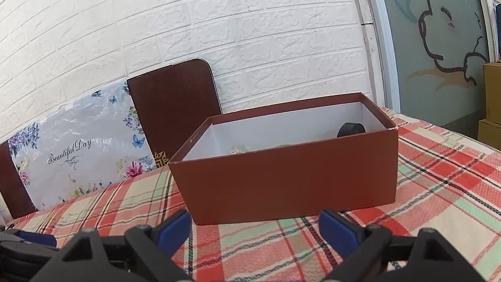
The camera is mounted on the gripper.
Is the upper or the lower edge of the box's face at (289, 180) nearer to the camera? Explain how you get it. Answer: Normal (right, down, forward): x=-0.18, y=0.40, z=-0.90
Result: the upper edge
